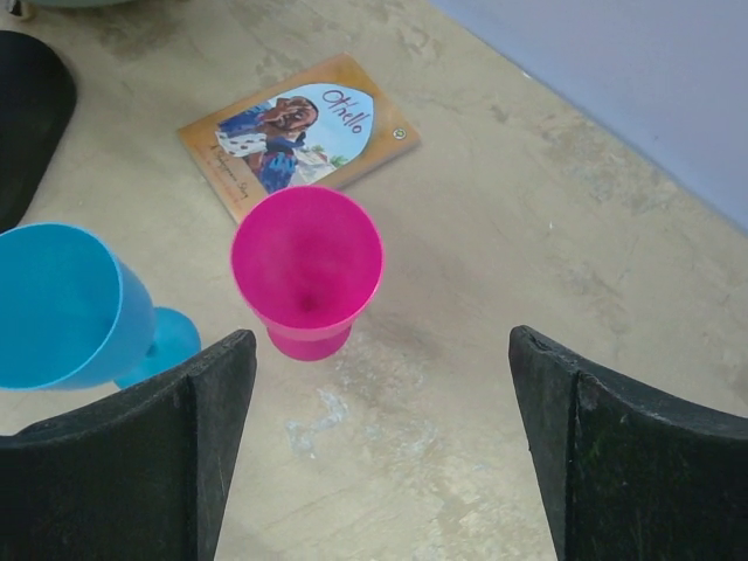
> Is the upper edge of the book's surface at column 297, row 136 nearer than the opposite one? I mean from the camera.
no
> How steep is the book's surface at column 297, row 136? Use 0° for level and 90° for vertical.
3 degrees
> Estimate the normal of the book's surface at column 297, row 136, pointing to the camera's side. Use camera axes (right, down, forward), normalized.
x=0.10, y=-0.34, z=-0.94
